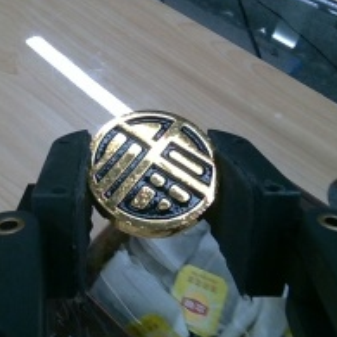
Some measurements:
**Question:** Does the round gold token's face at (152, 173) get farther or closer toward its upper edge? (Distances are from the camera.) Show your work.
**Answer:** Normal (right, down, forward): [0.05, -0.46, -0.89]
Result: Farther

